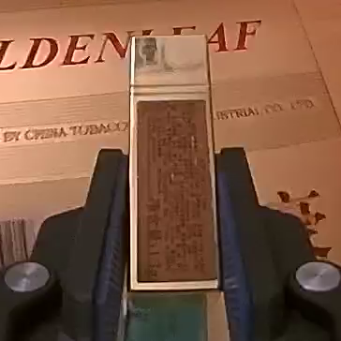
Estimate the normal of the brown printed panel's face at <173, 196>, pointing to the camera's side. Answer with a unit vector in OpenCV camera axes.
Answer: [0.02, -0.31, -0.95]
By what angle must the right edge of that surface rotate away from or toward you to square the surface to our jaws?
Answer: Turn it 1° toward me.
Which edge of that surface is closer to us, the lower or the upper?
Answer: Lower.
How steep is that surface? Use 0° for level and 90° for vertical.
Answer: 6°.
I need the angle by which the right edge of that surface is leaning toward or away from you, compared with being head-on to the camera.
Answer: 1° away.
